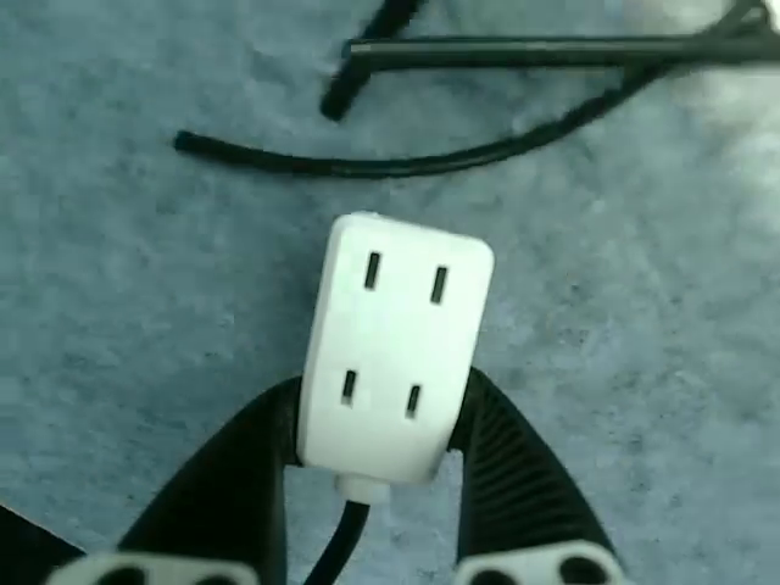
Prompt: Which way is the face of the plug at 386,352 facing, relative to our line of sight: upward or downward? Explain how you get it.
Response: Normal (right, down, forward): [0.00, 0.19, -0.98]
Result: downward

